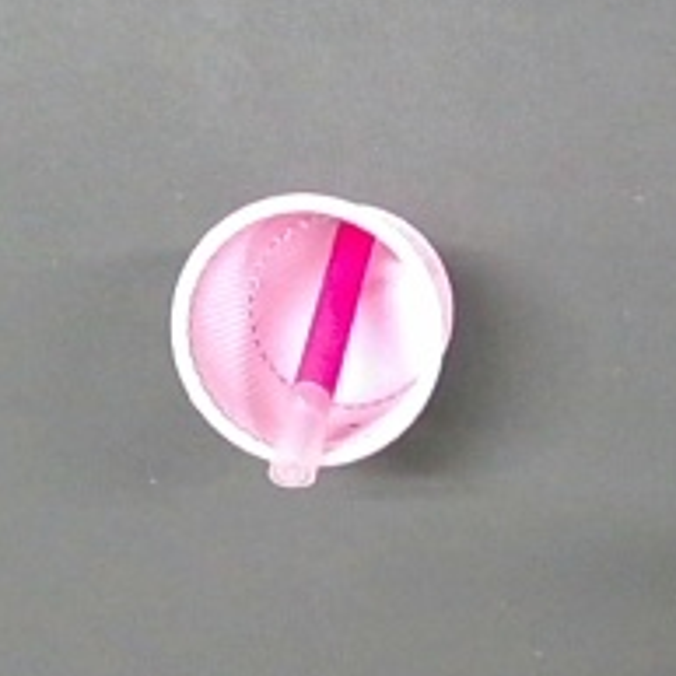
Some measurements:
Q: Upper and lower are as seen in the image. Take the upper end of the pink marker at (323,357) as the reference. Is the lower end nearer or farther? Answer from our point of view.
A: nearer
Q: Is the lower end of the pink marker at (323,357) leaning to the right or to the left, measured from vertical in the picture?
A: left
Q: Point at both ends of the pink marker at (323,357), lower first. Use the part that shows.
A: (287,487) and (358,225)
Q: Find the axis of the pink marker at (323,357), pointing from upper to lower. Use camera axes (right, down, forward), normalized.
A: [-0.20, 0.74, -0.64]
